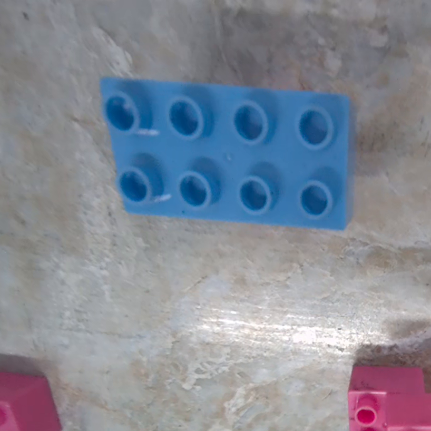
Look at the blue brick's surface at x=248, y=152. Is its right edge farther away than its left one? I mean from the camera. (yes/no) no
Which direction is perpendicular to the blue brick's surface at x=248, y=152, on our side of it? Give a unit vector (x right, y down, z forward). x=-0.45, y=0.17, z=-0.88
